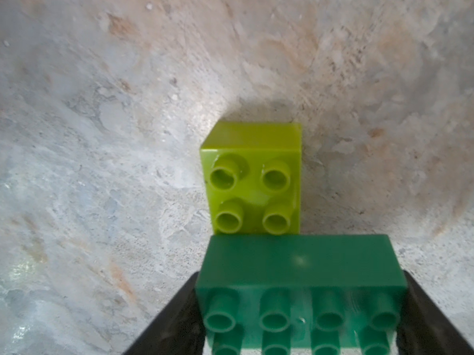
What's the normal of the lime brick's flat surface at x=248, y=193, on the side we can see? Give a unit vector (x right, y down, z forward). (-0.15, 0.51, -0.85)
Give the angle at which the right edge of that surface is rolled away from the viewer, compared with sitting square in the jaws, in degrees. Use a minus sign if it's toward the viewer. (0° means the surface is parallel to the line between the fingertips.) 3
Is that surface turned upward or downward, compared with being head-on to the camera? Down.
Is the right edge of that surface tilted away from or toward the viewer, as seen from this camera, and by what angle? Toward by 7°.
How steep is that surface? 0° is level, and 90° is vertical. 6°.
